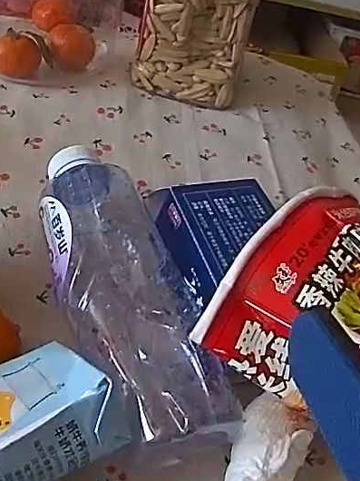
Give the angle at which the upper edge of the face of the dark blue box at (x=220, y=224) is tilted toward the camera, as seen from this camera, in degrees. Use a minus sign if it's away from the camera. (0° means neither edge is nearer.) -44
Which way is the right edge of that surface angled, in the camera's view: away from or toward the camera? Away from the camera.
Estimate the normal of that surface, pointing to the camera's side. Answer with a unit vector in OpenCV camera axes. [0.22, -0.65, -0.73]
